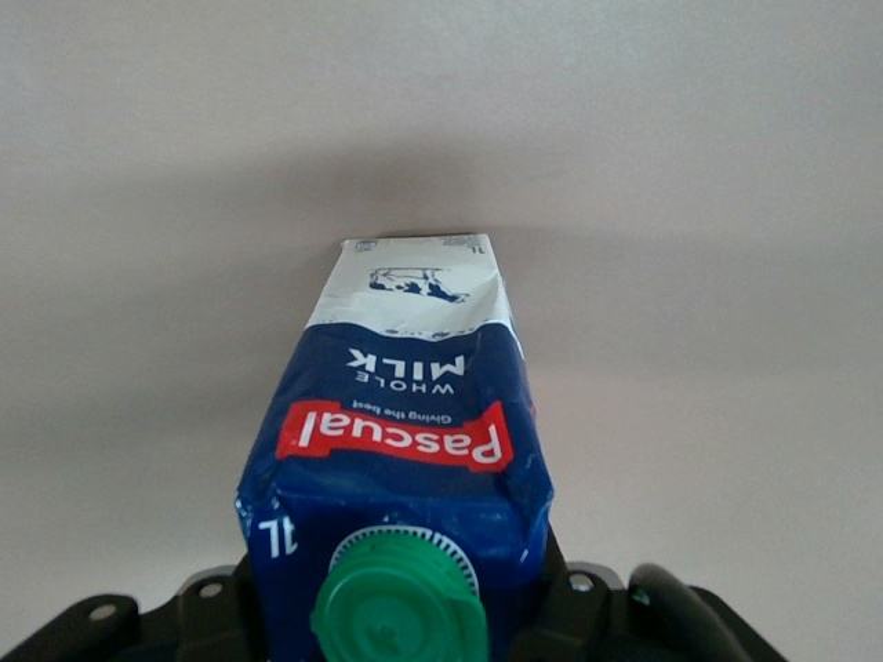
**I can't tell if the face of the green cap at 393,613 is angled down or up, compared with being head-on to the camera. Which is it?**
Down.

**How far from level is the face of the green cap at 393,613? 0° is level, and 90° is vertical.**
10°.

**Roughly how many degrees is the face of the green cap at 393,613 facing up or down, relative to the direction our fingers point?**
9° down.

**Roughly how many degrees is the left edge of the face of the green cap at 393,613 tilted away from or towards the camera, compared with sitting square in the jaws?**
2° towards.

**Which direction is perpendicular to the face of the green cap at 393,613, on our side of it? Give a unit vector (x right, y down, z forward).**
x=0.05, y=0.26, z=-0.97

